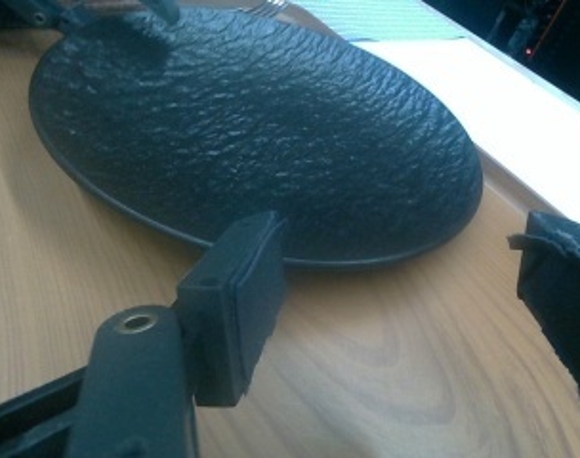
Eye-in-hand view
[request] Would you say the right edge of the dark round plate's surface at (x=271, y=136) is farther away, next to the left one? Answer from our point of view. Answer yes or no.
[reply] yes
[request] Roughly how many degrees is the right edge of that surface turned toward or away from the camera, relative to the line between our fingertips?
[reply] away by 17 degrees
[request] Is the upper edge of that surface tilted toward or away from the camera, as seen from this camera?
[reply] away
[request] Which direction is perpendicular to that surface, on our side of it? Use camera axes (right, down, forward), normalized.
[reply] x=0.17, y=-0.65, z=-0.74
